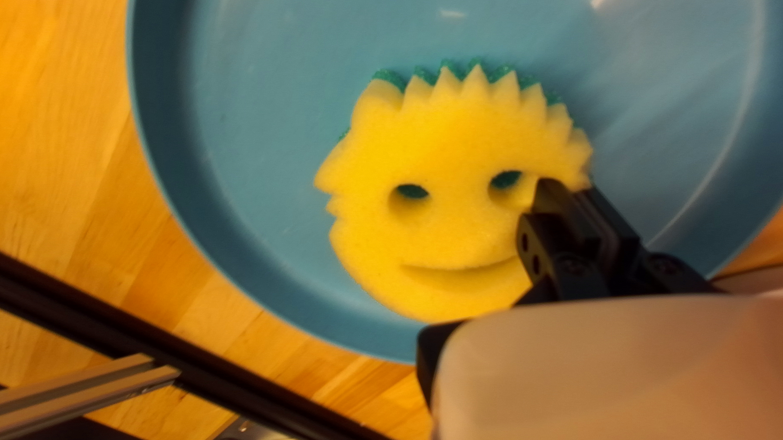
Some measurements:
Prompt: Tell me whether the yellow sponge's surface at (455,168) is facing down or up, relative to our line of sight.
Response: down

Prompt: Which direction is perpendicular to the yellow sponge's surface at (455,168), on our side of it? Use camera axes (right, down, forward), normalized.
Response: x=-0.08, y=0.50, z=-0.86

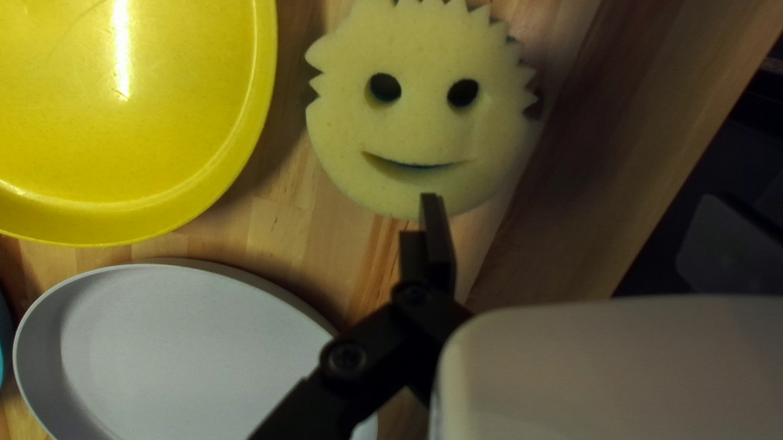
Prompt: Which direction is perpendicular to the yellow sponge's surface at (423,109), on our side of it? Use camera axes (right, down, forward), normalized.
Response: x=-0.05, y=0.40, z=-0.91

